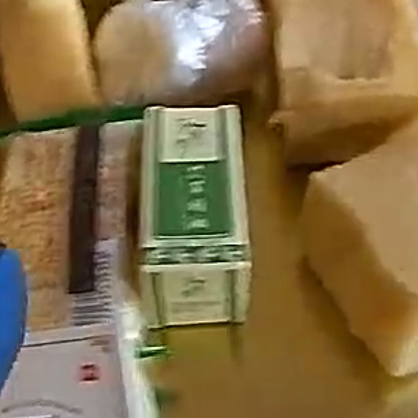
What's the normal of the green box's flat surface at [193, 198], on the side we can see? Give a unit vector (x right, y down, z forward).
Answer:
[-0.03, -0.63, -0.78]
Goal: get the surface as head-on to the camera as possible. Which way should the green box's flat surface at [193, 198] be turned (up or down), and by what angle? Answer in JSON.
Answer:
{"turn": "down", "degrees": 39}
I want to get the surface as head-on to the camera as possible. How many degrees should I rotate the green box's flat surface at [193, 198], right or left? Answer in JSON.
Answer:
{"turn": "right", "degrees": 3}
